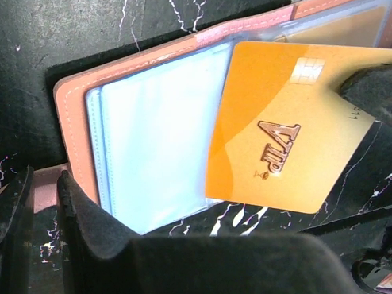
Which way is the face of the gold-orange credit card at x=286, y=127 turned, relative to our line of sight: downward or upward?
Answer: down
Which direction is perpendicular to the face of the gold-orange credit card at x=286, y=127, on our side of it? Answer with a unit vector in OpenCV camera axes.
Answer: (-0.04, 0.60, -0.80)
